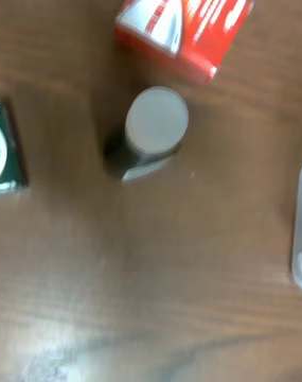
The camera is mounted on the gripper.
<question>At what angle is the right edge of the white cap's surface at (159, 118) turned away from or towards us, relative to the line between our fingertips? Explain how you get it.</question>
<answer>Normal (right, down, forward): (0.13, 0.01, -0.99)
Line between the fingertips: (1.00, 0.01, 0.03)
Result: 5° away from us</answer>
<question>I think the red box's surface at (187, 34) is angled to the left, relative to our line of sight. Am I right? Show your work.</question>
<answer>Normal (right, down, forward): (0.15, 0.06, -0.99)
Result: No</answer>
